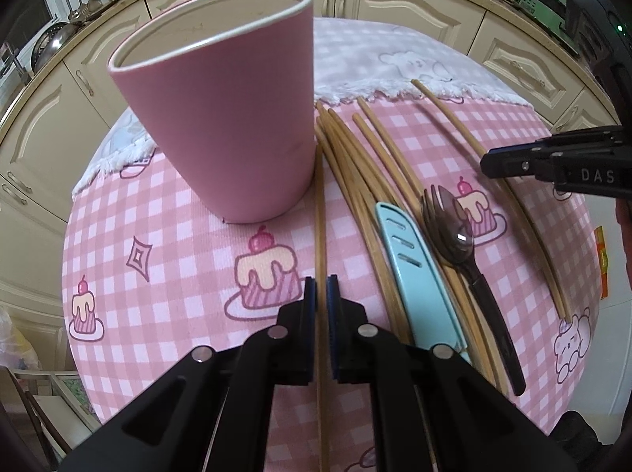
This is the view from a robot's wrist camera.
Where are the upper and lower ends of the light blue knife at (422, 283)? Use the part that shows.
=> (384, 199) and (452, 369)
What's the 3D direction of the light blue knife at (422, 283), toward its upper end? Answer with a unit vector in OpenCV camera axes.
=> [-0.31, -0.89, 0.33]
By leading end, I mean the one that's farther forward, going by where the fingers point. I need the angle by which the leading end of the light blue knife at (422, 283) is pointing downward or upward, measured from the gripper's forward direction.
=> 51 deg up
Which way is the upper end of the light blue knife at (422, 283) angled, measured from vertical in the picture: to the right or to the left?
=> Left
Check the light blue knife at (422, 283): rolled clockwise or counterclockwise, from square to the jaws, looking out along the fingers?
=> CCW
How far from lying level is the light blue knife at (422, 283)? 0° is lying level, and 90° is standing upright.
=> 3 deg
